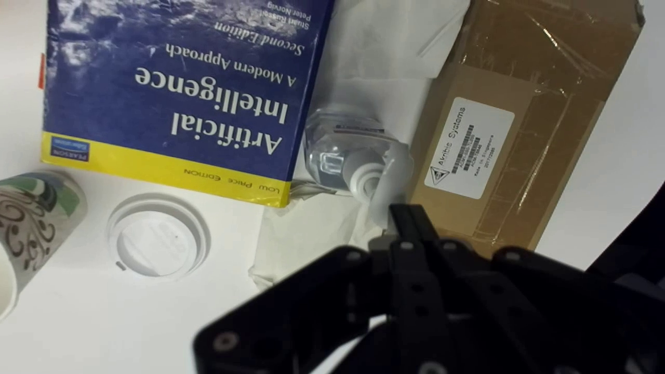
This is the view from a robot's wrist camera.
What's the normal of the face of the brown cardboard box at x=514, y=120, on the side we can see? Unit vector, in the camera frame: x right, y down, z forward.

[-0.02, 0.35, -0.94]

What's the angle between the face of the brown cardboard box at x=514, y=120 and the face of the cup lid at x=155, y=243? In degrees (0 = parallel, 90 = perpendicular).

8°

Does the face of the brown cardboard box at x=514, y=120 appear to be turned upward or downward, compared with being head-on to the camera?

downward

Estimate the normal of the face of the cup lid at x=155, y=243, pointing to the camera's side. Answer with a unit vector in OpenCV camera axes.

[0.12, 0.36, -0.92]

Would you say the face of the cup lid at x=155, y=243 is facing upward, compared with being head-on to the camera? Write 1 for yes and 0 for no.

0

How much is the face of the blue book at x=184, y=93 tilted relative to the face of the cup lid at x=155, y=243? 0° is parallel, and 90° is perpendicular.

2°

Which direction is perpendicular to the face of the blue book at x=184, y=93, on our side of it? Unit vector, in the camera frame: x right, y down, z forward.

[0.15, 0.35, -0.92]

